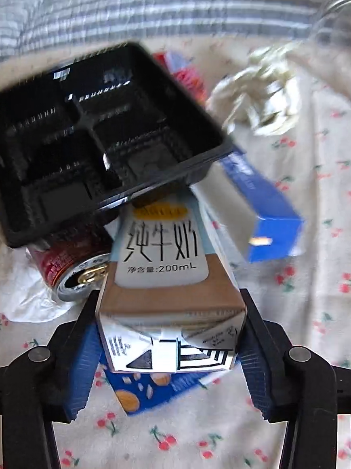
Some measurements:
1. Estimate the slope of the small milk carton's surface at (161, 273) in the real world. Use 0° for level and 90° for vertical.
35°
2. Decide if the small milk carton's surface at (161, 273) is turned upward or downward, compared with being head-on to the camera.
up
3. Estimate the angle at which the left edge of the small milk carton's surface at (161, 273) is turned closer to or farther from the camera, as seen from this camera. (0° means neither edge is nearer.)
farther by 5°
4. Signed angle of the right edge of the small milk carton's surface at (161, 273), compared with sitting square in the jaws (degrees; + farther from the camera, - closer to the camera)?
-3
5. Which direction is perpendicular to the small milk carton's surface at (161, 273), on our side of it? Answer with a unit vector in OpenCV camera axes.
x=-0.03, y=-0.83, z=-0.56
